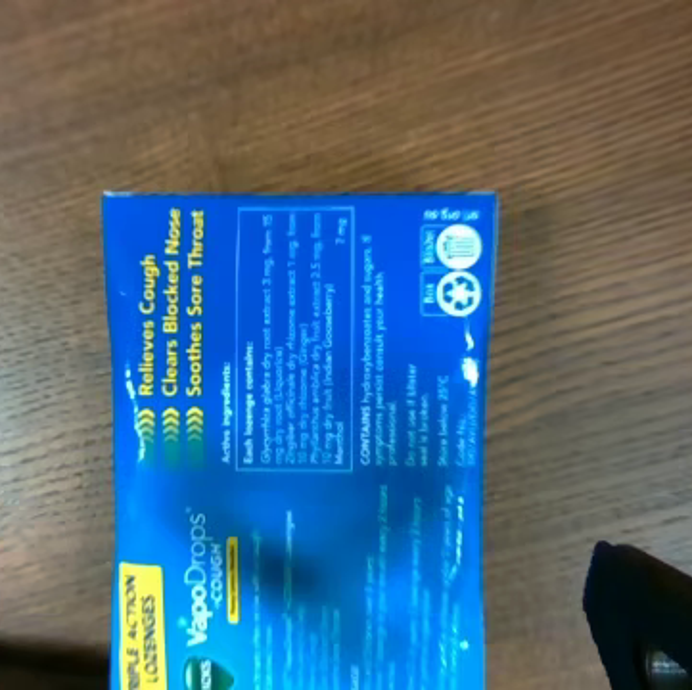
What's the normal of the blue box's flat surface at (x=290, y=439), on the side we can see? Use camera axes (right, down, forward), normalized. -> [0.05, 0.07, -1.00]
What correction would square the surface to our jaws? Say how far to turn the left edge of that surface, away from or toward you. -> 0°
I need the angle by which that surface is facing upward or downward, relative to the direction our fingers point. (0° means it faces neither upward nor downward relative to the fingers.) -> up by 21°
